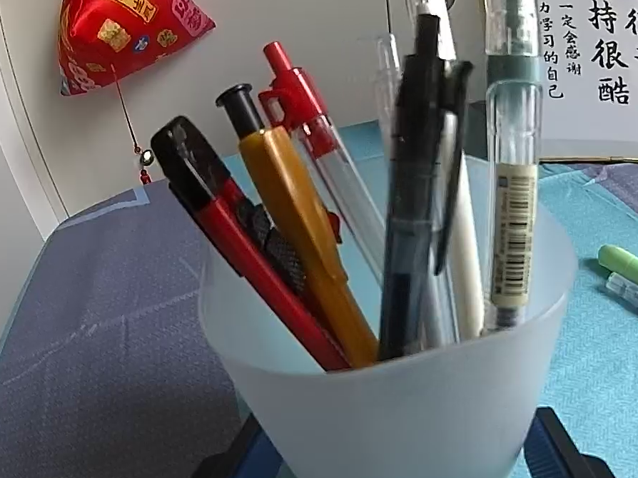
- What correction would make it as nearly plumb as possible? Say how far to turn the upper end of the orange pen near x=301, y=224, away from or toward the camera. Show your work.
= Ends: upper x=239, y=83; lower x=369, y=364
Axis, lower to upper (right, down, forward): (-0.42, -0.90, -0.13)
Up: (-0.18, -0.81, -0.55)
Result: Turn it 26° toward the camera
